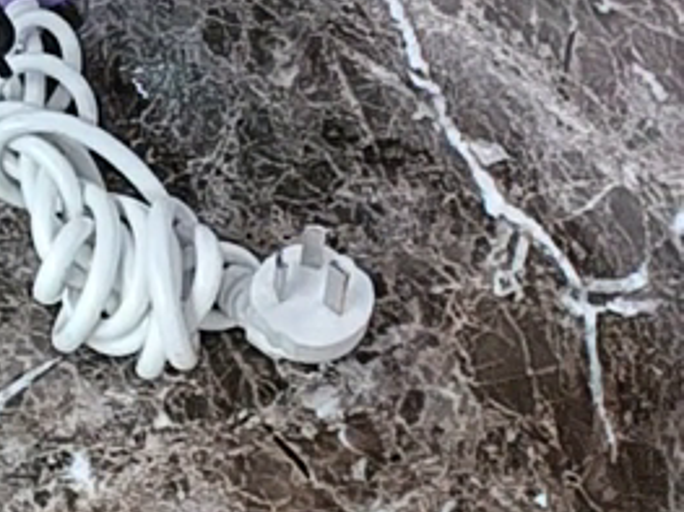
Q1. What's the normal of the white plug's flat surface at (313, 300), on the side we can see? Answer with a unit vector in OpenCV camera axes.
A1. [0.09, -0.51, -0.86]

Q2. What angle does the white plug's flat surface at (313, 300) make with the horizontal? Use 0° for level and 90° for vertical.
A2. 16 degrees.

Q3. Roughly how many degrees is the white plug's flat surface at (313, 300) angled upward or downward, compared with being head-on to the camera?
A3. 28 degrees upward.

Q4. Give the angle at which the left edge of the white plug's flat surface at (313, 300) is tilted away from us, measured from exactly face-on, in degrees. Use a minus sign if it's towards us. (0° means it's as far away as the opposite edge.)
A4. -5

